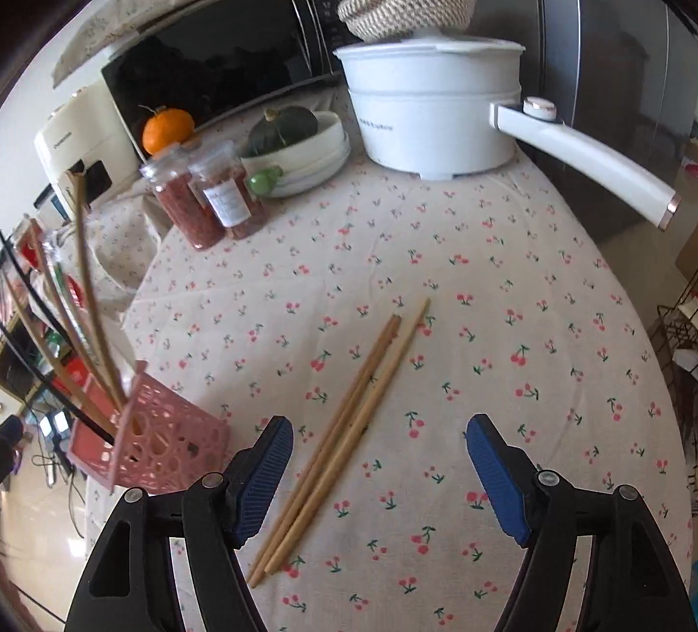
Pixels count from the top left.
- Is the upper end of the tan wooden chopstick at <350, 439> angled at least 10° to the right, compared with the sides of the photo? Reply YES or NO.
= YES
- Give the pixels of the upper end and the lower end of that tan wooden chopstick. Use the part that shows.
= <428, 297> and <271, 575>
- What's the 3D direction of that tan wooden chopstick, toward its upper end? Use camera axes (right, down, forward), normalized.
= [0.51, -0.75, 0.43]
